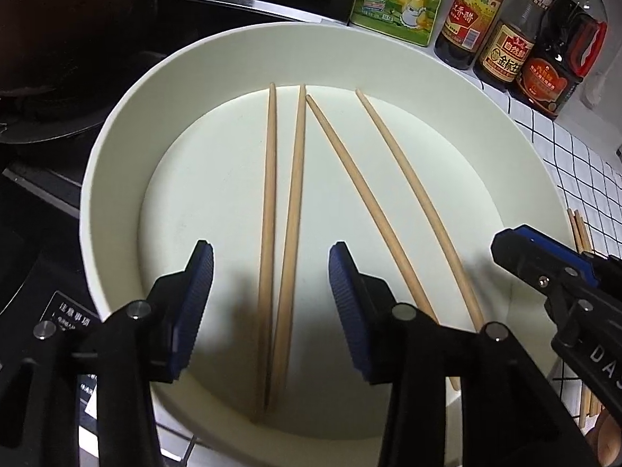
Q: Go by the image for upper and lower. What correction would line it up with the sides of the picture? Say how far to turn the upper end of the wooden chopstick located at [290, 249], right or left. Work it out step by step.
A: Ends: upper [303, 85]; lower [273, 410]
Result: Turn it left by 5 degrees
